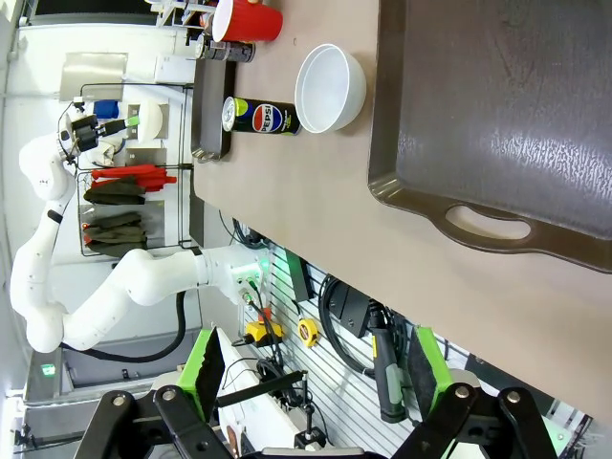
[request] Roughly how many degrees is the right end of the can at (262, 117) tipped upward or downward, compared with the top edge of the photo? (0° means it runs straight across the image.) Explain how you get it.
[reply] Ends: right (301, 121); left (222, 113)
Result: 6 degrees down
